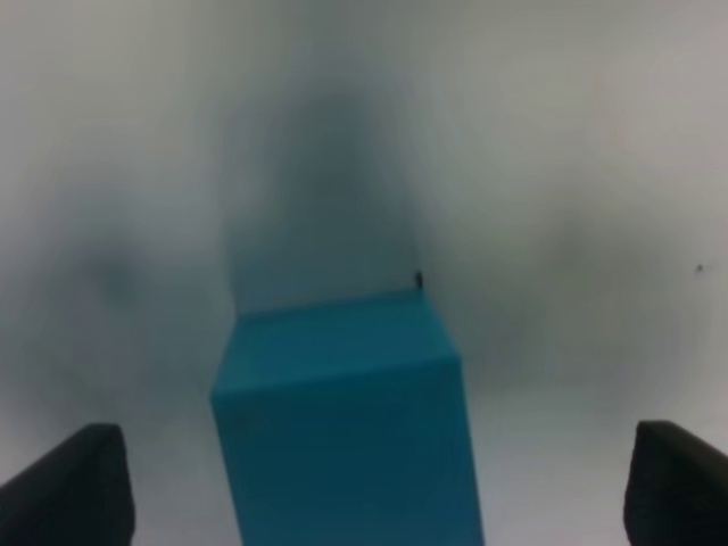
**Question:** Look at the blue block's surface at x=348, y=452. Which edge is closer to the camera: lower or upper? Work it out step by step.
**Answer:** Normal (right, down, forward): [0.06, 0.22, -0.97]
Result: The upper edge

